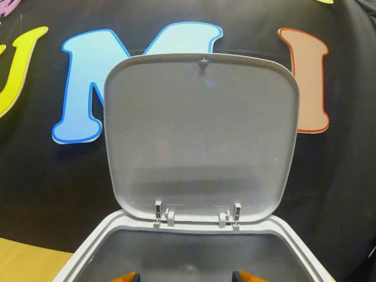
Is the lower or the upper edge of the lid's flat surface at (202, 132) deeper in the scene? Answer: Lower
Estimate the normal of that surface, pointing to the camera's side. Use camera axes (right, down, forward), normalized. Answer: x=-0.05, y=0.23, z=-0.97
